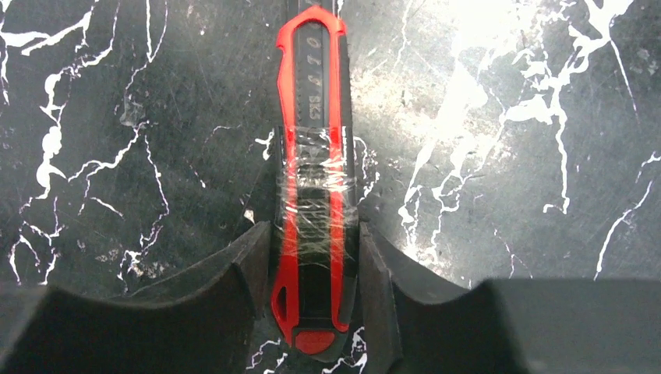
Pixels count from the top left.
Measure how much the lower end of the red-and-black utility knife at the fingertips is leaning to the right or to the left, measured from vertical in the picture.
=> 1° to the right
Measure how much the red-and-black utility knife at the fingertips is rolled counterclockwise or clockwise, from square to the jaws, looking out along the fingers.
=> 1° counterclockwise
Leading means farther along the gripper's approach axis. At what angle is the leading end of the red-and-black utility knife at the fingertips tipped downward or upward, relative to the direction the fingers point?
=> 46° upward
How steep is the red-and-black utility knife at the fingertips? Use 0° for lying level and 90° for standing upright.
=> 2°
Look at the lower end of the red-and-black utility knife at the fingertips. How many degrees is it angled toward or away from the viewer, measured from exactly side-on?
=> 6° away from the viewer
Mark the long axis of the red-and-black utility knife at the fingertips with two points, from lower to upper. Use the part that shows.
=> <319, 361> and <310, 0>
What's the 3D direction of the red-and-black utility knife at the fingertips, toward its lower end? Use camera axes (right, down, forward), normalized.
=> (0.02, 1.00, 0.09)
